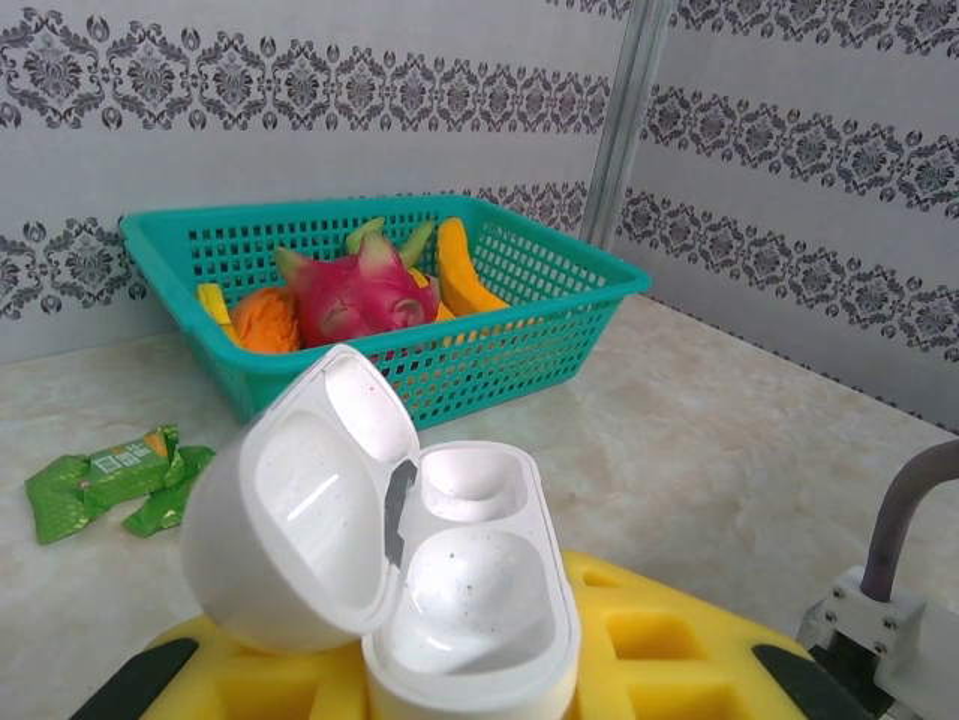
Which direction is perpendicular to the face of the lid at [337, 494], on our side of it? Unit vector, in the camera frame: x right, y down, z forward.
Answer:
[0.81, -0.56, -0.16]
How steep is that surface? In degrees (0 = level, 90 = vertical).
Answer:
47°
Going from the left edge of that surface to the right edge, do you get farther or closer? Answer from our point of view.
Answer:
farther
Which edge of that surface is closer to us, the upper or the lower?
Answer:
lower
